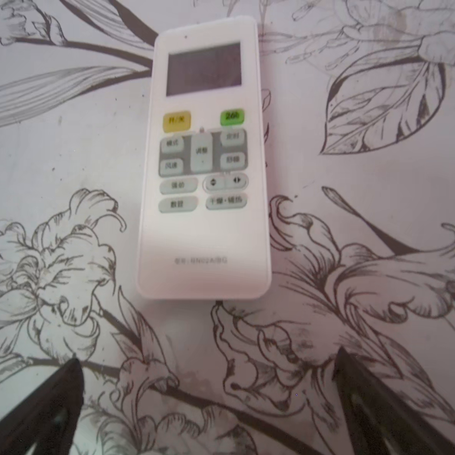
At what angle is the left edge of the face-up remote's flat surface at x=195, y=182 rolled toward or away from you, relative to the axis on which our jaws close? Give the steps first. Normal (right, down, forward): (-0.14, -0.27, -0.95)
Line between the fingertips: (1.00, 0.00, 0.08)
Result: 13° away.
